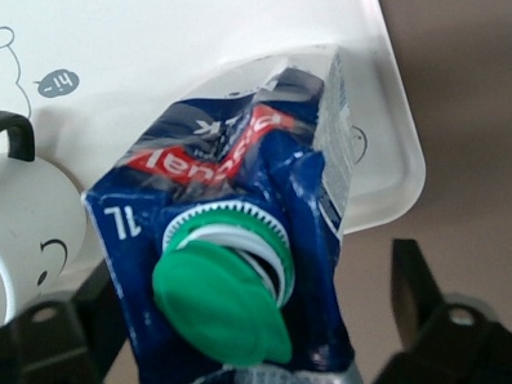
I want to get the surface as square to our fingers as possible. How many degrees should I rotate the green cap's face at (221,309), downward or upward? Turn it up by 7°
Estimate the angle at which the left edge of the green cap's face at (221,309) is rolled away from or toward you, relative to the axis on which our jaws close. Away by 12°
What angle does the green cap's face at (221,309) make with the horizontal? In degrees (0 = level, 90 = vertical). 9°
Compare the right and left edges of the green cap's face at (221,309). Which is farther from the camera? Left
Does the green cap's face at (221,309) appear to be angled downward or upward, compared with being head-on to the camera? Down
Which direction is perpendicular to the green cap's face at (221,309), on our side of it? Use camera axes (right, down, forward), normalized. (-0.29, 0.44, -0.85)
